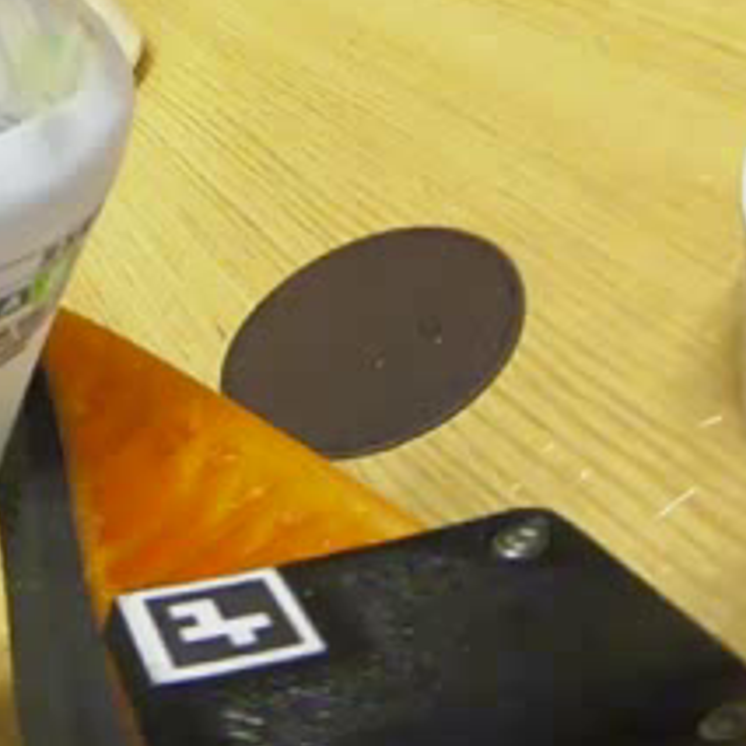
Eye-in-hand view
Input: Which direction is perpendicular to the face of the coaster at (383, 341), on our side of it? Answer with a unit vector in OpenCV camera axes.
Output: [-0.30, -0.46, -0.84]
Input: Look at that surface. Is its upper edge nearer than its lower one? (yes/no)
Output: no
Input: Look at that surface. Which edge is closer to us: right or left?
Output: the right edge
